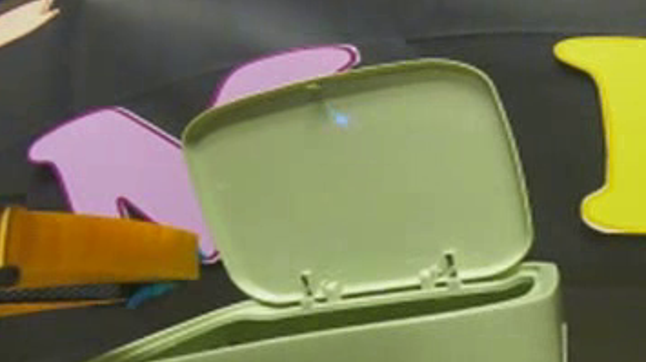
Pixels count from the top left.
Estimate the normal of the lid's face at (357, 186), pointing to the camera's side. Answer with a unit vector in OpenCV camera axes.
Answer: [-0.30, 0.07, -0.95]
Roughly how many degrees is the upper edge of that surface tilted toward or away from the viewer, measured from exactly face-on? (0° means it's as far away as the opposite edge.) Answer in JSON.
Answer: {"direction": "toward", "degrees": 5}
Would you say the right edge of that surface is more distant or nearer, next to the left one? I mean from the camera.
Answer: Nearer.
